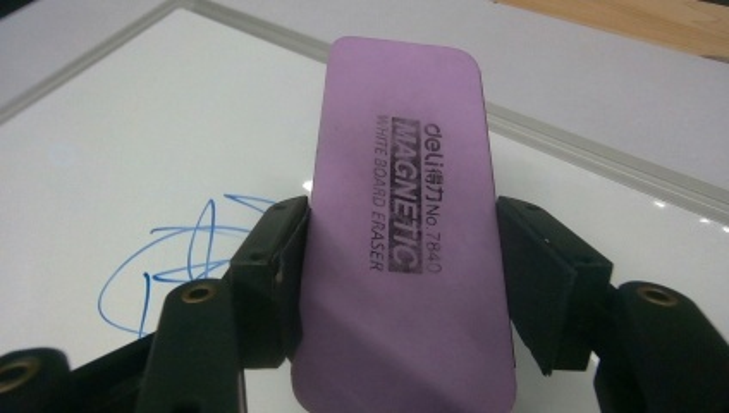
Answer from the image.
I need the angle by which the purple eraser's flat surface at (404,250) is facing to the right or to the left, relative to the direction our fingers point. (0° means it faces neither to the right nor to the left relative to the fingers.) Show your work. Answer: Normal (right, down, forward): (0.06, -0.28, -0.96)
Fingers: (-0.01, -0.31, 0.95)
Result: 4° right
